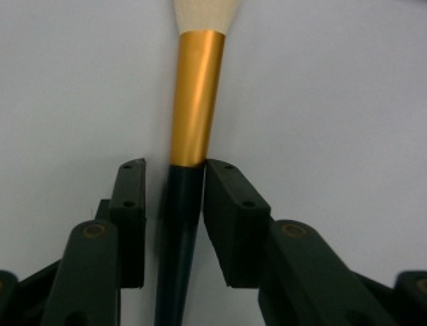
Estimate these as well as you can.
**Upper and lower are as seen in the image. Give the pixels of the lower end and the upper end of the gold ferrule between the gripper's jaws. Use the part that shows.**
(187, 166) and (201, 29)

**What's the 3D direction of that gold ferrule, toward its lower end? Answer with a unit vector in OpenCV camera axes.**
(-0.11, 0.99, 0.08)

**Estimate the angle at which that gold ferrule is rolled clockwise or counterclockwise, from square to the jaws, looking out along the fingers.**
Clockwise by 5 degrees

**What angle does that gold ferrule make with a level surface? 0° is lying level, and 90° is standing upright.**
3 degrees

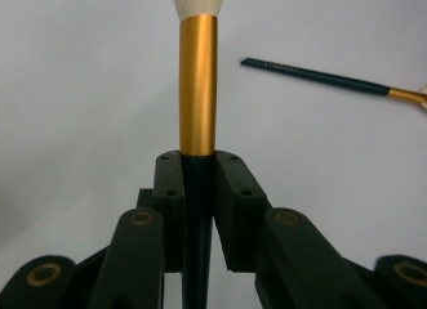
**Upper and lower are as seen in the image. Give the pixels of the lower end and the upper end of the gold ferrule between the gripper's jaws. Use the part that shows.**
(197, 155) and (197, 15)

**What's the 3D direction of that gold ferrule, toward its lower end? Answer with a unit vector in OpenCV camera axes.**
(0.00, 0.99, 0.17)

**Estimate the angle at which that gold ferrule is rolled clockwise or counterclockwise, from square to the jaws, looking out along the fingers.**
Counterclockwise by 1 degree

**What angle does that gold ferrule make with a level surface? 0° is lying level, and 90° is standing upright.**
18 degrees

